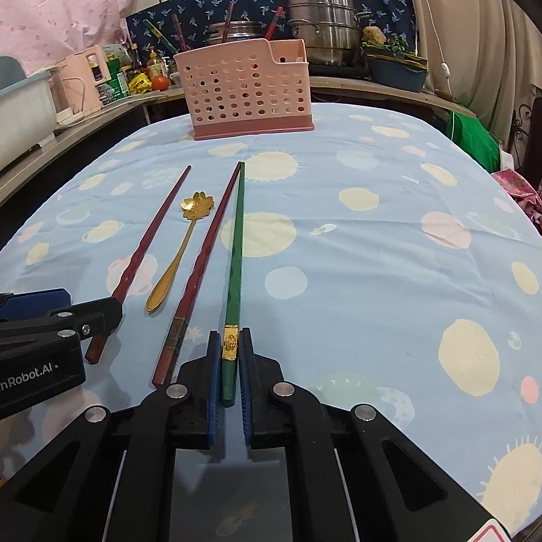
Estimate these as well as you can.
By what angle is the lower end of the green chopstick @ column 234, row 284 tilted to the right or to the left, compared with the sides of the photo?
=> 4° to the left
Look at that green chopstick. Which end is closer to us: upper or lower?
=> the lower end
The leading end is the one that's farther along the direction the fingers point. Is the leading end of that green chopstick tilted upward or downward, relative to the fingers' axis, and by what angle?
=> 32° upward
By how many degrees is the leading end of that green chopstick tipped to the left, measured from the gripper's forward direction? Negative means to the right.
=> -4
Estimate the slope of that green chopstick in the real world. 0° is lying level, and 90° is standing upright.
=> 1°
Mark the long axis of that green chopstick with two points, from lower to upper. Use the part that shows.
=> column 226, row 407 and column 243, row 162
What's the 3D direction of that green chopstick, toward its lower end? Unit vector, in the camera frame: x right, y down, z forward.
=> [0.04, 0.72, -0.70]
